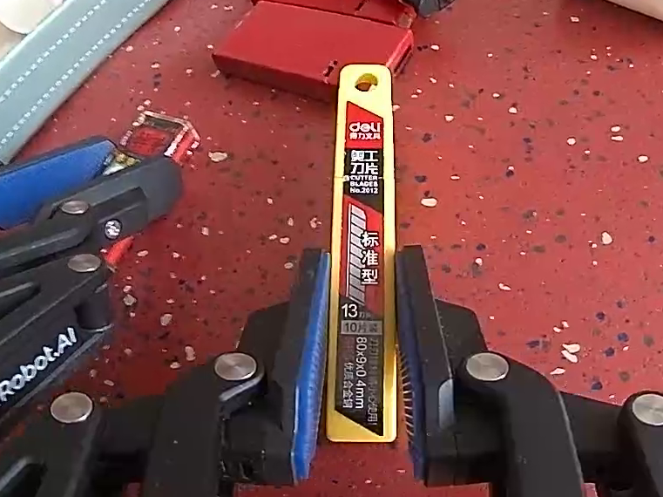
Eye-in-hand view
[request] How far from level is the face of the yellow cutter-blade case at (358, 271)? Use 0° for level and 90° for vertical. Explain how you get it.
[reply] Normal (right, down, forward): (-0.10, -0.38, -0.92)
Up: (-0.23, -0.46, -0.86)
Result: 10 degrees
